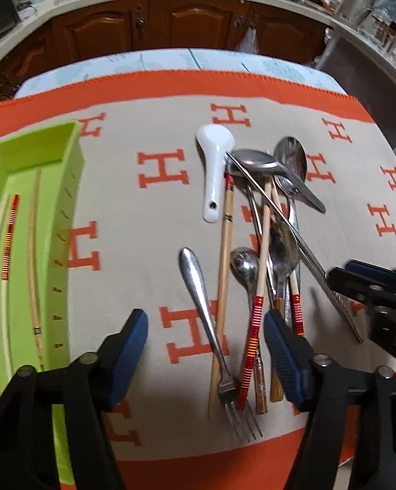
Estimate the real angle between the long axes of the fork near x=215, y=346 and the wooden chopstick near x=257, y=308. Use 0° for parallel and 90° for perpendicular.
27 deg
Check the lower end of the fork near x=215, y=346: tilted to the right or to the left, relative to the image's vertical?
Right
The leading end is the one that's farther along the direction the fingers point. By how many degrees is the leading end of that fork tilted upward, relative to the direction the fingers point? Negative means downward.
59
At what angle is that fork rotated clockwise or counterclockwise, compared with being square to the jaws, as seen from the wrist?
19 deg CCW
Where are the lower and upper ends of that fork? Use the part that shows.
x=246, y=442 and x=185, y=247
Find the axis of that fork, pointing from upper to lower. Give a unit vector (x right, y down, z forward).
[0.28, 0.91, -0.29]
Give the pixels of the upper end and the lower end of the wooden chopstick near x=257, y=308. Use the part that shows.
x=267, y=204 and x=239, y=409
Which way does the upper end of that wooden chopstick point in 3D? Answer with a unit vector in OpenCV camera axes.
[0.18, -0.93, 0.33]
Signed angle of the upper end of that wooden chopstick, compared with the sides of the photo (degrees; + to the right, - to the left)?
8
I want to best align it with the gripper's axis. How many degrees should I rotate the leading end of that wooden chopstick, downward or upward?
Turn it 58 deg down
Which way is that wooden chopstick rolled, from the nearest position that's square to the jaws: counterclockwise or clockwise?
CW
